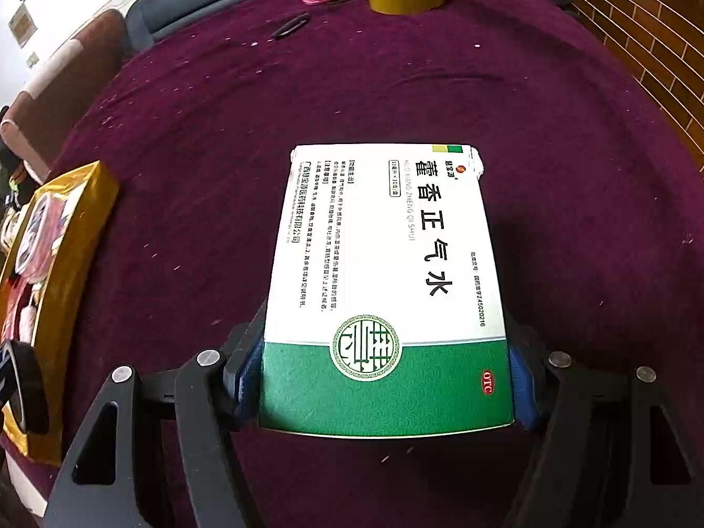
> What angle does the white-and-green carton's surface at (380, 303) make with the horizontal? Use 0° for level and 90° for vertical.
10°
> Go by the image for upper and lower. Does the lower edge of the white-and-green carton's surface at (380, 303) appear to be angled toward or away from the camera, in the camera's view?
toward the camera
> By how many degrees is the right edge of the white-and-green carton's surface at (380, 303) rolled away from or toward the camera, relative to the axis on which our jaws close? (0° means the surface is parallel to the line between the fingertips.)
0°
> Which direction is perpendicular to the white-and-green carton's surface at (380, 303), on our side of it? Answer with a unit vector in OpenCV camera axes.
(-0.08, -0.39, -0.92)
